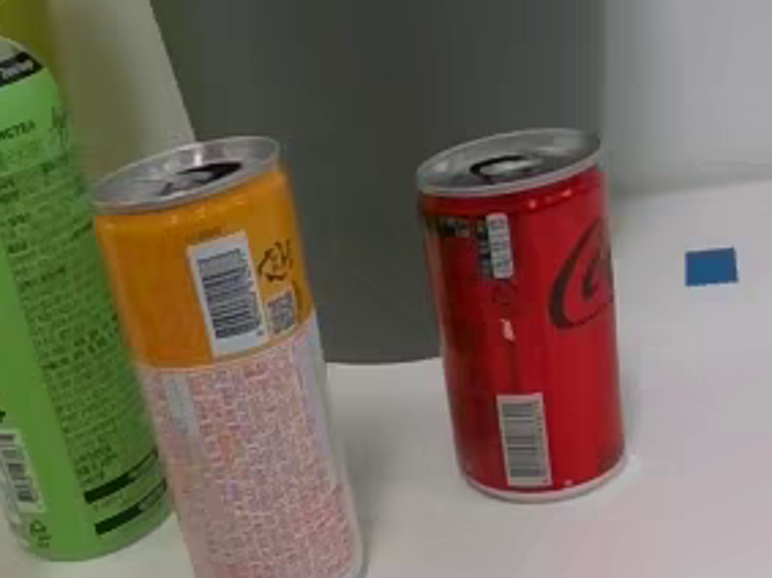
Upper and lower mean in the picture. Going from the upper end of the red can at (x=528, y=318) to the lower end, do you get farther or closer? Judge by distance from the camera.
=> farther
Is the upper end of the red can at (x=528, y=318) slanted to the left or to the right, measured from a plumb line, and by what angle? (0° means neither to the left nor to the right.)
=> 0 deg
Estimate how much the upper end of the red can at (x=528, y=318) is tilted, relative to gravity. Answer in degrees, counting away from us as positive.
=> 1
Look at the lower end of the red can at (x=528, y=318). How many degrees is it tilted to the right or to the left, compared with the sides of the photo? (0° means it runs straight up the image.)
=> 7 deg right
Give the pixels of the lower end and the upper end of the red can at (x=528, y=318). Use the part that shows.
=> (x=548, y=498) and (x=507, y=134)
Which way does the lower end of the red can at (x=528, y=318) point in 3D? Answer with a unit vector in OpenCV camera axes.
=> [0.17, 0.92, 0.35]
